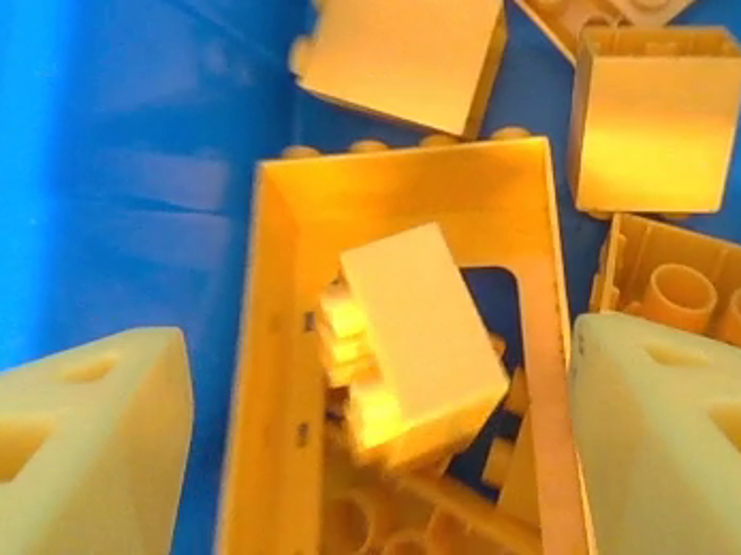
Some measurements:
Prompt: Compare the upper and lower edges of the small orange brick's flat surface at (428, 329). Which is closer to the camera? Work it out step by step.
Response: Normal (right, down, forward): (0.07, -0.29, -0.95)
Result: The lower edge

